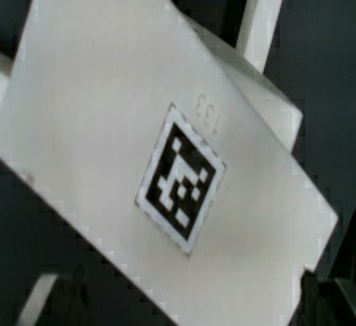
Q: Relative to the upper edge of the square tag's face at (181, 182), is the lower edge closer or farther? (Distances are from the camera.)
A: farther
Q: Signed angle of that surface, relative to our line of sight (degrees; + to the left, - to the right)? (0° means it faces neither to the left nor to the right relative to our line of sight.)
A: -6
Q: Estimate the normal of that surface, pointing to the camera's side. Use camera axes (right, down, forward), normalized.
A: [0.08, 0.31, -0.95]
